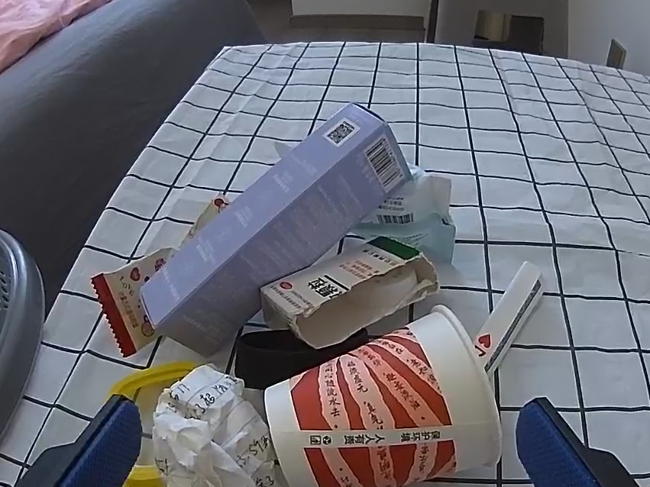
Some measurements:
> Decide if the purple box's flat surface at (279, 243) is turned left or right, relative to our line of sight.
Right.
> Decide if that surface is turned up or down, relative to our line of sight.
Down.
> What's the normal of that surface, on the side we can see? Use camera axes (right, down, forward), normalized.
x=0.51, y=0.54, z=-0.67
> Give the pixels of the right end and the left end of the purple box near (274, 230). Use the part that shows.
(390, 128) and (162, 336)
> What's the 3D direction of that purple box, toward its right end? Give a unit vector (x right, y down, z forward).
x=0.74, y=-0.67, z=0.03
